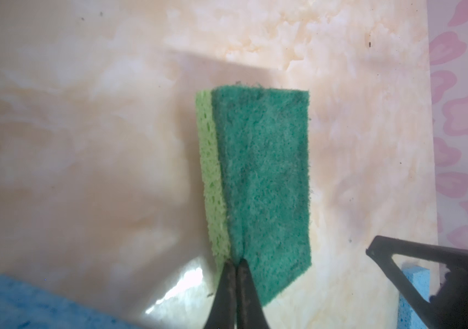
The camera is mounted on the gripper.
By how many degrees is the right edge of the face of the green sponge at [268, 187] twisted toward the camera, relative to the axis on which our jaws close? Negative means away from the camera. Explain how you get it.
Normal (right, down, forward): x=0.57, y=0.07, z=-0.82
Line between the fingertips: x=1.00, y=0.00, z=0.00
Result: -34
